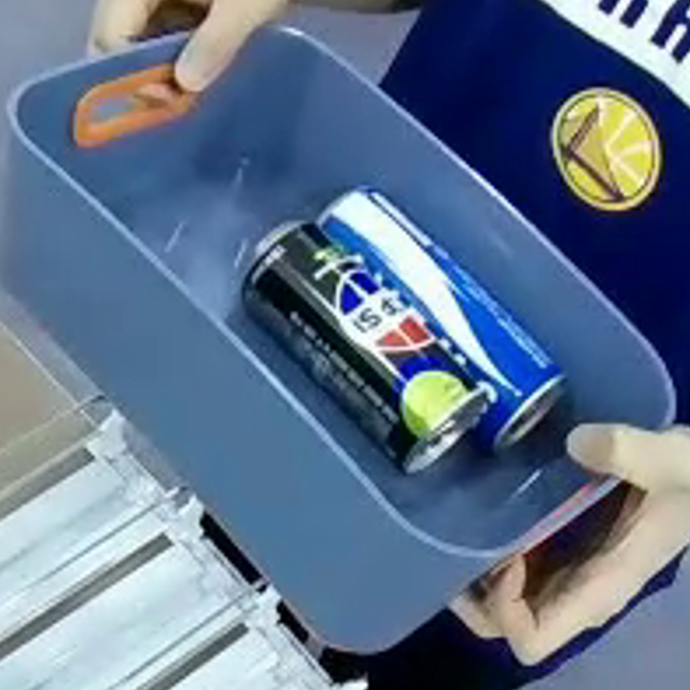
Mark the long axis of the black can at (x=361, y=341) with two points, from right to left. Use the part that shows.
(x=459, y=440) and (x=259, y=245)
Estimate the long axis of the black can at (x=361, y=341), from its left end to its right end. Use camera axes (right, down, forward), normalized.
x=0.69, y=0.66, z=-0.28
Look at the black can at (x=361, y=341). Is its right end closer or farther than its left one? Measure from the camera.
closer
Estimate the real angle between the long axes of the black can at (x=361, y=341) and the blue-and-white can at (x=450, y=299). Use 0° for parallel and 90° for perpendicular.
2 deg
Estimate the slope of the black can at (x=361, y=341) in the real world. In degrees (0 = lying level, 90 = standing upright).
1 deg
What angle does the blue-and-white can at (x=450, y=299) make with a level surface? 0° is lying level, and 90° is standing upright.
0 deg
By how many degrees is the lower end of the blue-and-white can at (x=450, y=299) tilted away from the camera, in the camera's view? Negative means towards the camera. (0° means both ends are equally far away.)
-15
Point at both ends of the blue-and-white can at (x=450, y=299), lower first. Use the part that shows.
(x=554, y=408) and (x=341, y=194)
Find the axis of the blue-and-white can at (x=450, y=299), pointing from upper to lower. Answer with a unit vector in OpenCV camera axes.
x=0.67, y=0.69, z=-0.28
